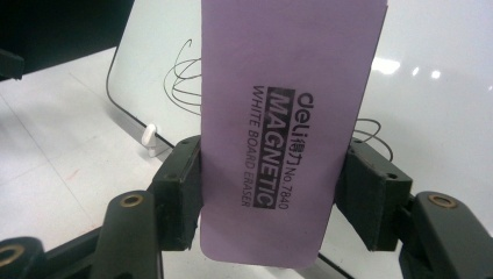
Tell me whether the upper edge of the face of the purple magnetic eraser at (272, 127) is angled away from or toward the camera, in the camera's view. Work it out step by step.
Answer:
Normal (right, down, forward): x=0.00, y=0.32, z=-0.95
Result: Toward
